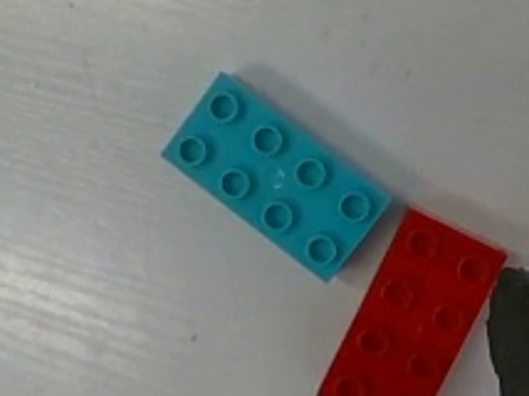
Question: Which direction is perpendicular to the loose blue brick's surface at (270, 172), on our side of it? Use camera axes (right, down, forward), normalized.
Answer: [-0.10, 0.05, -0.99]

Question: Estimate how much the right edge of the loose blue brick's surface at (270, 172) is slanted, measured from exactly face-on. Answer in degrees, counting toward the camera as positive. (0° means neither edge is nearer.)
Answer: 6

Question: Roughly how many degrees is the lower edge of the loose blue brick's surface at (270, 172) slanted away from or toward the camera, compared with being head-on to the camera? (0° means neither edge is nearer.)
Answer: 2 degrees away

